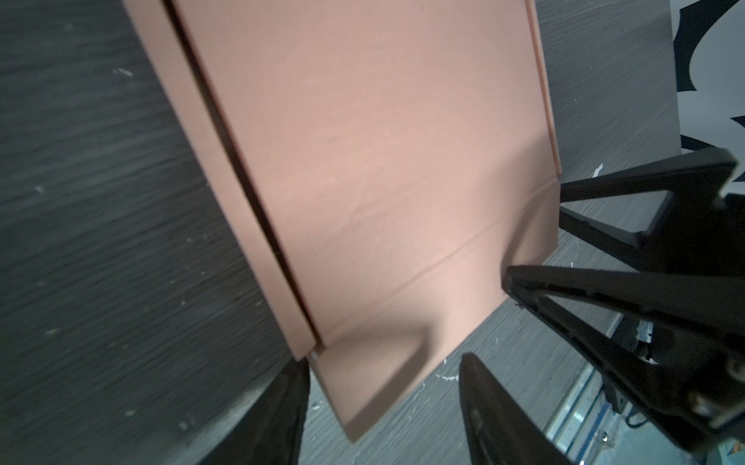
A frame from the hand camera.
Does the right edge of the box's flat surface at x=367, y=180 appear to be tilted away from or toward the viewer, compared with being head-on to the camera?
Away
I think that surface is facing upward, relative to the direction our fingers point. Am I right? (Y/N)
Y
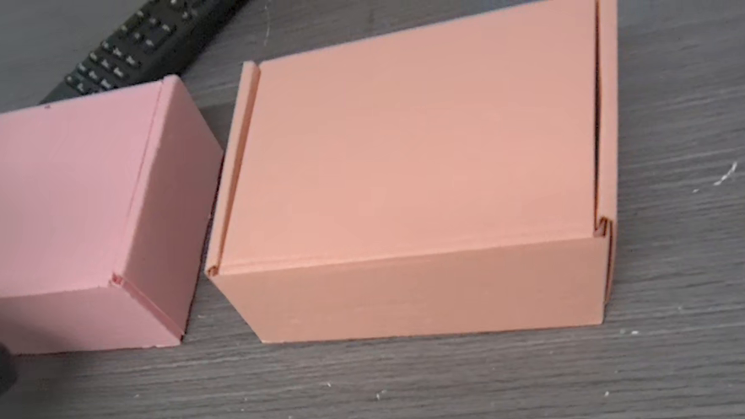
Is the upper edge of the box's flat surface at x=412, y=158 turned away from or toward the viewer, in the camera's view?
Away
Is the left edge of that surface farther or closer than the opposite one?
Farther
